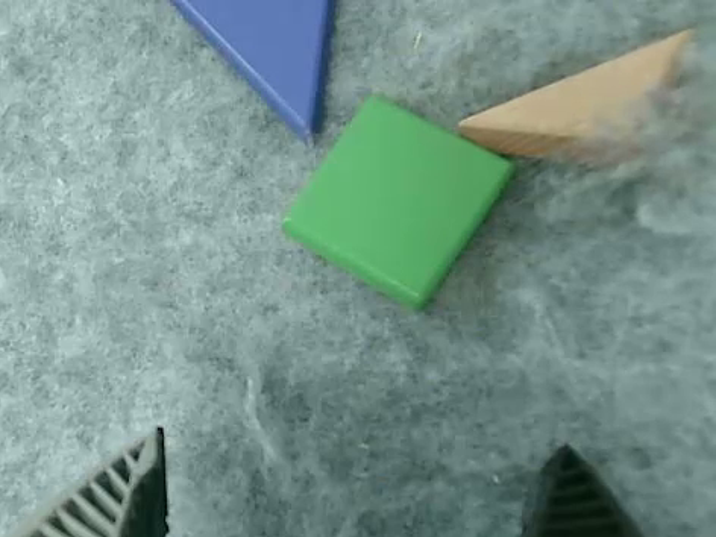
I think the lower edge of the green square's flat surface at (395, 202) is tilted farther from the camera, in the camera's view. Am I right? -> No
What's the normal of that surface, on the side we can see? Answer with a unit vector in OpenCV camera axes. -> (-0.05, -0.31, -0.95)
